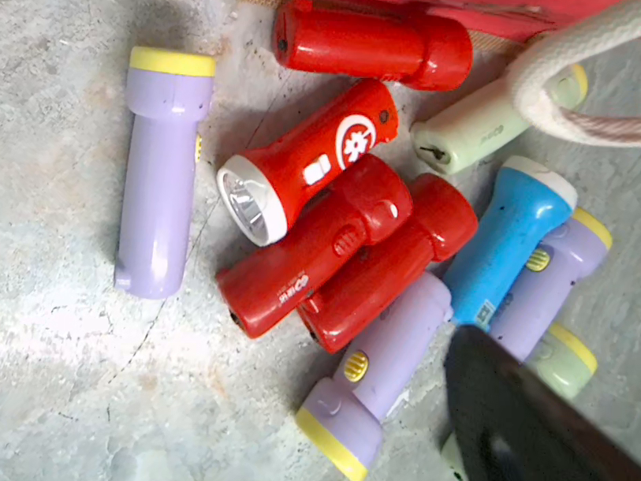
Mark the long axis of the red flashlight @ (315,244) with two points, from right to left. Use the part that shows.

(398,175) and (231,314)

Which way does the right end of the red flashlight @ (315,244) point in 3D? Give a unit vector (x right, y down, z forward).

[0.77, -0.60, 0.23]

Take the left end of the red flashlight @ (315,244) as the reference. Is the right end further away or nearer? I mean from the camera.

further away

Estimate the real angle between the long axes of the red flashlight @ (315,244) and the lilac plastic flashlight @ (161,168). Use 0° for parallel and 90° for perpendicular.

53 degrees

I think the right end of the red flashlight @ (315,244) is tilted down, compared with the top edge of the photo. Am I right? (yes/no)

no

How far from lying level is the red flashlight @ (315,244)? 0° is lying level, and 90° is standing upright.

4 degrees

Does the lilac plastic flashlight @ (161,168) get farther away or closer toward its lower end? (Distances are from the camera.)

farther away

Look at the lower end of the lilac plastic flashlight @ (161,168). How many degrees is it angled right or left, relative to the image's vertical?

left by 7 degrees

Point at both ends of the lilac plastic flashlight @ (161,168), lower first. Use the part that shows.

(144,298) and (175,51)

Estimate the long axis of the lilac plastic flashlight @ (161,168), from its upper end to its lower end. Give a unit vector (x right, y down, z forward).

[-0.19, 0.90, 0.38]

